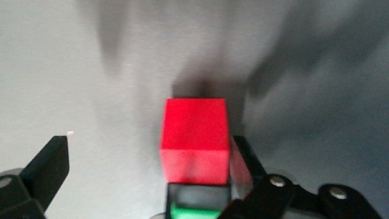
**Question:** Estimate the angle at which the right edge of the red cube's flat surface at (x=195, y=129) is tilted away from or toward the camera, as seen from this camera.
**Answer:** 4 degrees toward the camera

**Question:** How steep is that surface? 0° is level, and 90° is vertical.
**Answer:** 84 degrees

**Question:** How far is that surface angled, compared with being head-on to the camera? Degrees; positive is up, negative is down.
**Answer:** 36

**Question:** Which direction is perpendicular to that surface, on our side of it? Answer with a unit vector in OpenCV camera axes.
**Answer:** x=-0.05, y=-0.64, z=-0.77

